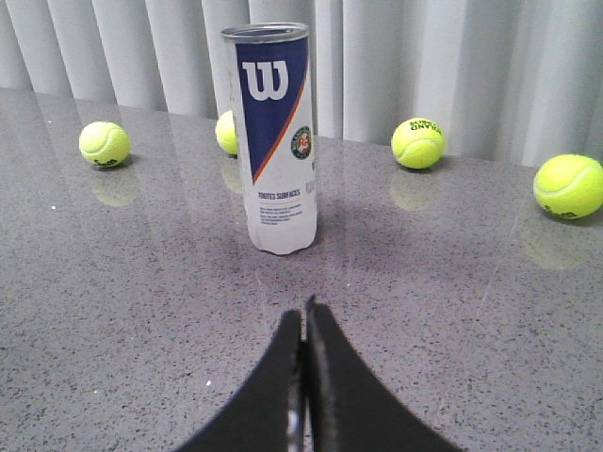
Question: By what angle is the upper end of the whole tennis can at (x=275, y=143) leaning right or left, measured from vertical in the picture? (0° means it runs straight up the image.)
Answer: left by 5°

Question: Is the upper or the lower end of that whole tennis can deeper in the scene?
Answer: the lower end

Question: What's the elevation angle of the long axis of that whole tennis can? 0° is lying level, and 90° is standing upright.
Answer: 87°

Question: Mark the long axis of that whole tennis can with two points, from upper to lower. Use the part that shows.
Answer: (x=264, y=23) and (x=286, y=253)

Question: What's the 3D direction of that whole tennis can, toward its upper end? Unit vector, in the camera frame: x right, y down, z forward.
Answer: x=-0.06, y=-0.83, z=-0.56

